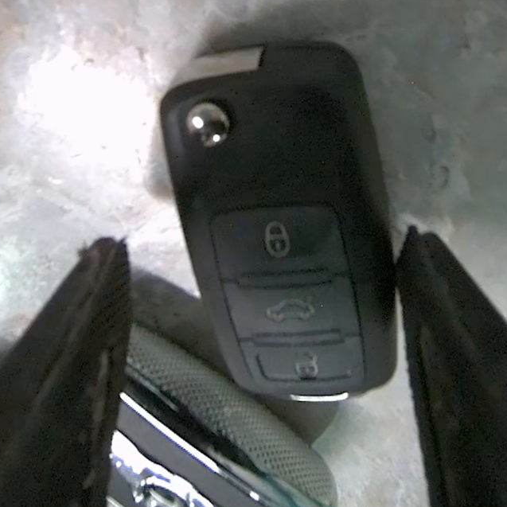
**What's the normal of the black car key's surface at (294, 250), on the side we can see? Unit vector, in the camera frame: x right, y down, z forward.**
x=-0.10, y=0.59, z=-0.80

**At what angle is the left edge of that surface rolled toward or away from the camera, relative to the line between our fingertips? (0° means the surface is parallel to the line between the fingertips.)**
6 degrees away from the camera.

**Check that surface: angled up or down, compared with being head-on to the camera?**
Down.

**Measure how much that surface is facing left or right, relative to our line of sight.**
3 degrees left.

